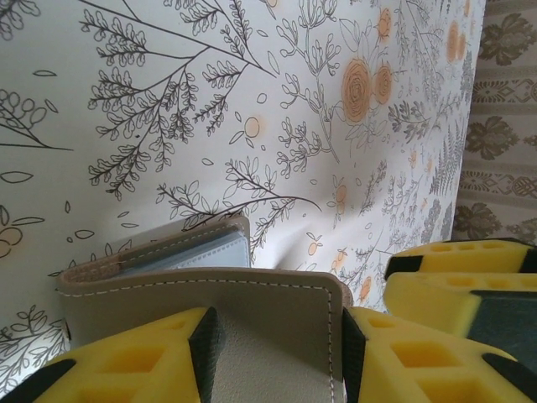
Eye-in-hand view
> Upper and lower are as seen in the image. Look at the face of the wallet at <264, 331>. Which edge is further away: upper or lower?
The lower edge.
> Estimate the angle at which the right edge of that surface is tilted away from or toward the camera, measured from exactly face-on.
13° toward the camera.
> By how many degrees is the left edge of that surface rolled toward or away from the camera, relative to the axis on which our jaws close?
9° away from the camera.
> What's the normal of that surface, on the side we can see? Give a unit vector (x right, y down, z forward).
[-0.18, 0.22, -0.96]
